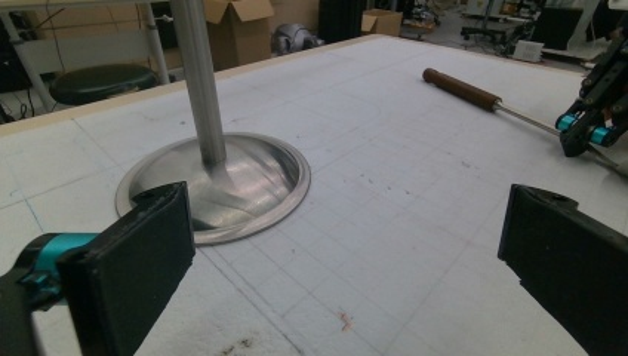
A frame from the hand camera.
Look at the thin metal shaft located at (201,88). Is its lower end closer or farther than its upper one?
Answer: farther
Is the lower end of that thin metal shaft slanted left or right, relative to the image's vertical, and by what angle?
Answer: right by 11°
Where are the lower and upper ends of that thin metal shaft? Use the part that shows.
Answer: (216,164) and (185,0)
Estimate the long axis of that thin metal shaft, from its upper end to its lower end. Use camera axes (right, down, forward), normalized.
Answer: x=-0.02, y=0.80, z=0.59
